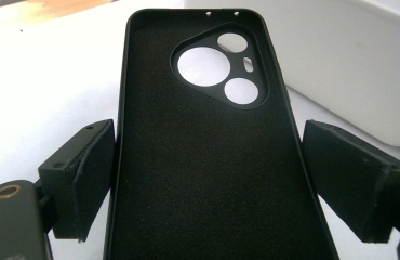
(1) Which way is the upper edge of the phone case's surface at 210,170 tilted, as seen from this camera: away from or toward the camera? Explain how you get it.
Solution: Normal (right, down, forward): (0.02, -0.46, -0.89)
Result: away from the camera
